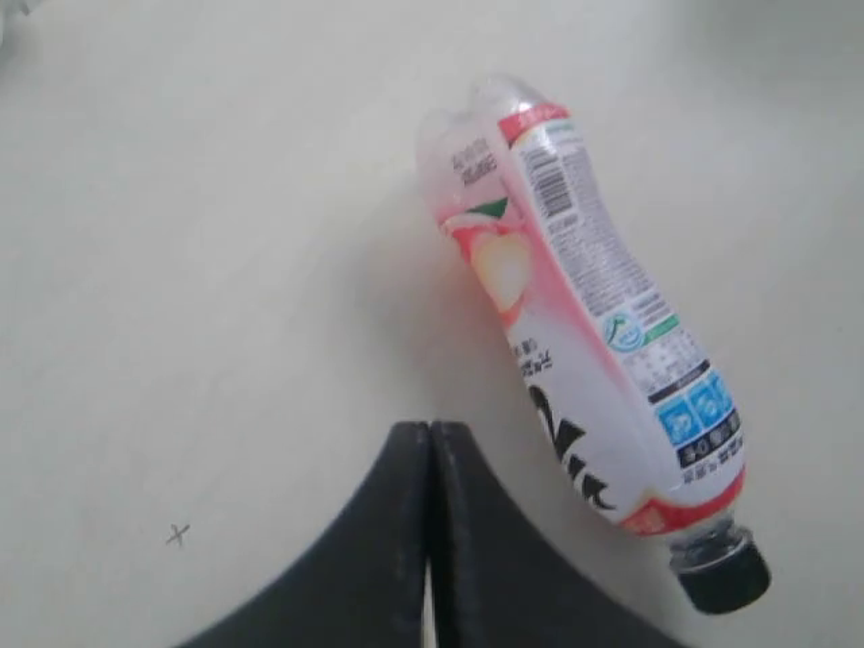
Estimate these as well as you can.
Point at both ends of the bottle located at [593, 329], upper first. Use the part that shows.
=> [468, 88] and [739, 607]
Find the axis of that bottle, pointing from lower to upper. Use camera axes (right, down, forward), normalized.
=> (-0.44, -0.90, 0.08)
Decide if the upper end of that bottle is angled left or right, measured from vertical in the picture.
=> left
